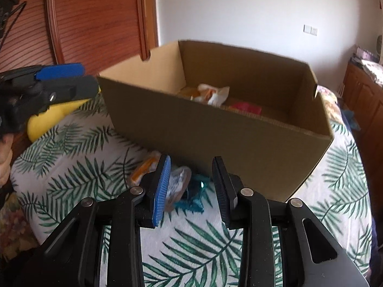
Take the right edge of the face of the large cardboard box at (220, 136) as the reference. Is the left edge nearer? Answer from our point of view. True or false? false
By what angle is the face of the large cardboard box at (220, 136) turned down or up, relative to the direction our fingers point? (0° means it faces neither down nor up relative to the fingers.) down by 26°
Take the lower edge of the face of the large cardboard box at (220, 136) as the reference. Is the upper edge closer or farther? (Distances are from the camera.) closer
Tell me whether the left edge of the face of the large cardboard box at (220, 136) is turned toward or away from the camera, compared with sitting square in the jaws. away
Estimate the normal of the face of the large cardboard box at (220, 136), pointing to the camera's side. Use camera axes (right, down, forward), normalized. (-0.48, 0.67, -0.56)
